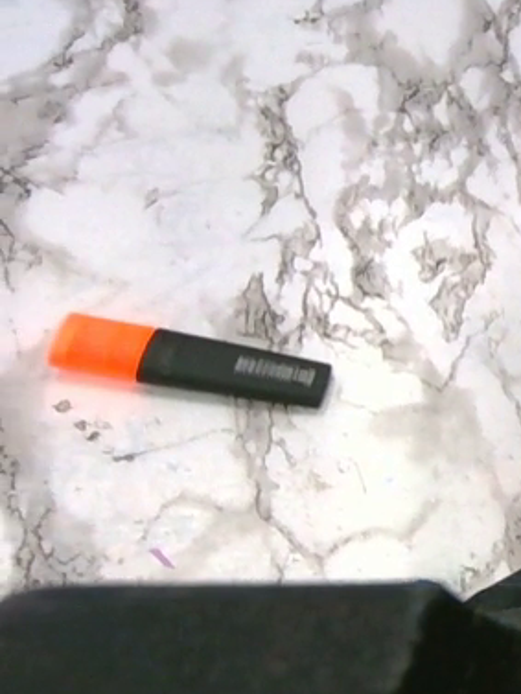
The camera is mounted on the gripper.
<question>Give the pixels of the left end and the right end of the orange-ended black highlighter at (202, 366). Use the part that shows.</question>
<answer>(54, 339) and (327, 389)</answer>
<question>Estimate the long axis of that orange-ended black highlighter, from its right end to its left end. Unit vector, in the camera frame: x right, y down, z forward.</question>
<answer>(-0.95, -0.22, 0.20)</answer>
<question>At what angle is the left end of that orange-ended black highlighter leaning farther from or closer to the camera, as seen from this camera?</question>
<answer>14° farther from the camera.</answer>
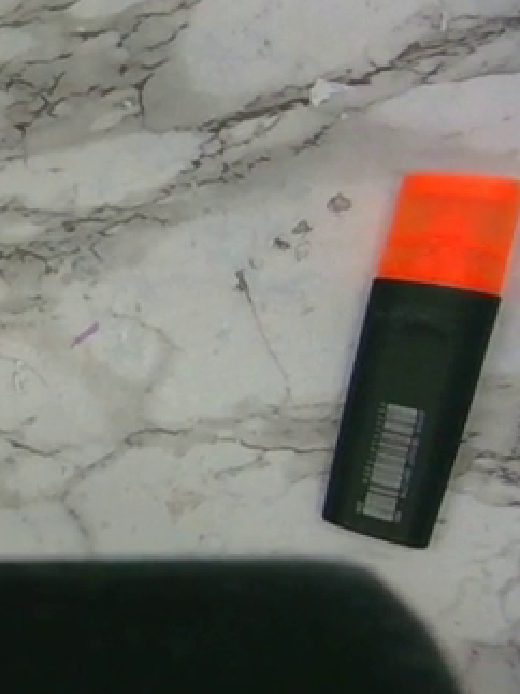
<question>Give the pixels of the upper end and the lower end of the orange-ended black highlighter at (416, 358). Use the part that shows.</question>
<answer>(462, 173) and (372, 537)</answer>
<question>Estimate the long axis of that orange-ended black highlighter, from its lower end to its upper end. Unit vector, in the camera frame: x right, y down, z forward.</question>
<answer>(0.21, -0.98, 0.05)</answer>
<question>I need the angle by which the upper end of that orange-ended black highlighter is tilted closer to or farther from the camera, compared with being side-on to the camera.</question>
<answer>4° farther from the camera.</answer>
